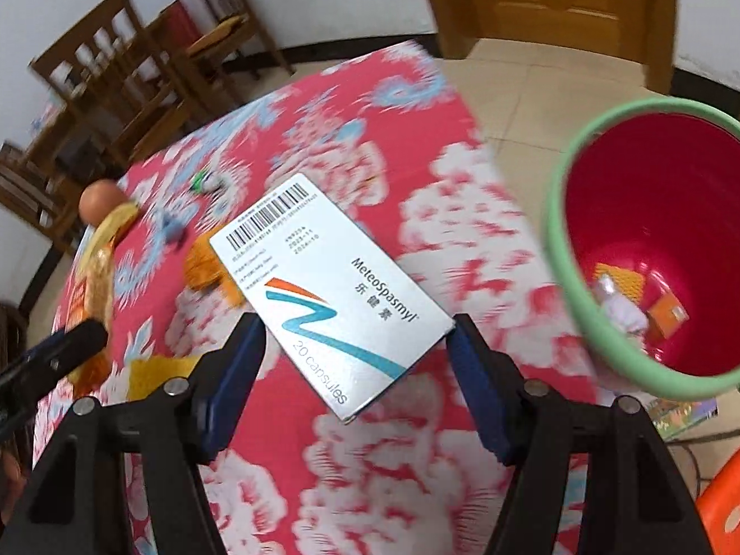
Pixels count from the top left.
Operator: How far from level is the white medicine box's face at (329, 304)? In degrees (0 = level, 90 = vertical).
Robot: 17 degrees
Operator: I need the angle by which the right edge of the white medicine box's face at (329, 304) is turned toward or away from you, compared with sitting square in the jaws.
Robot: Toward by 6 degrees
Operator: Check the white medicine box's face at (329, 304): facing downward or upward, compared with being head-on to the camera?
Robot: Up
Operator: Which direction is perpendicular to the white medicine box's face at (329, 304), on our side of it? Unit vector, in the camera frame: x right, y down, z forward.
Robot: x=-0.05, y=-0.36, z=-0.93
